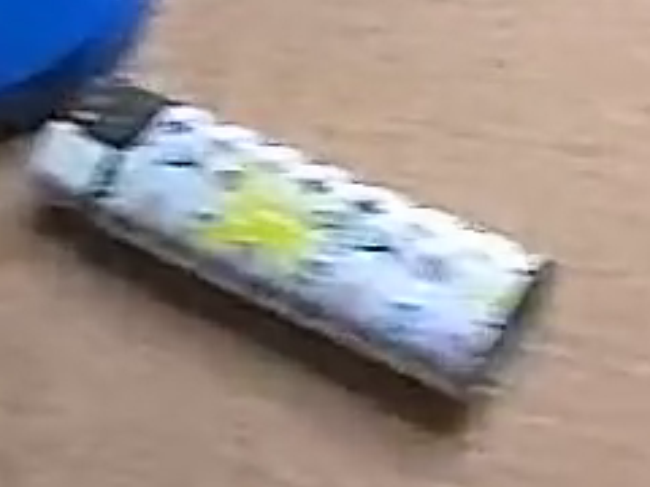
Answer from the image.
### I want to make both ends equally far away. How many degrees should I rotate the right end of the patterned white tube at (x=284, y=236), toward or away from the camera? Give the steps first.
Ends: right (x=526, y=342); left (x=42, y=131)
Axis, left to right (right, down, forward): x=0.81, y=0.35, z=-0.48
Result: turn it away from the camera by 31°

